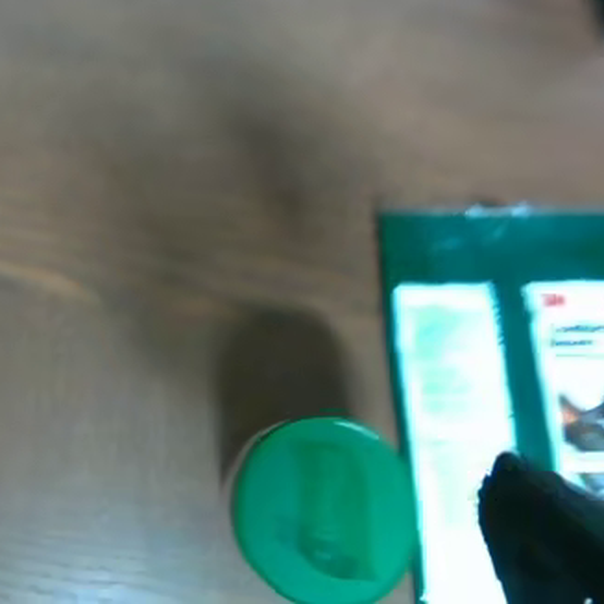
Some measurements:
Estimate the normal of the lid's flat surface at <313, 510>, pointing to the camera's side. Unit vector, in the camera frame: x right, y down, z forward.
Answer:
(0.26, -0.28, -0.92)
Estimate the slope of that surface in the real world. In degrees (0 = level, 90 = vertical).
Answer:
5°
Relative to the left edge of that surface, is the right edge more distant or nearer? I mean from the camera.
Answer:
More distant
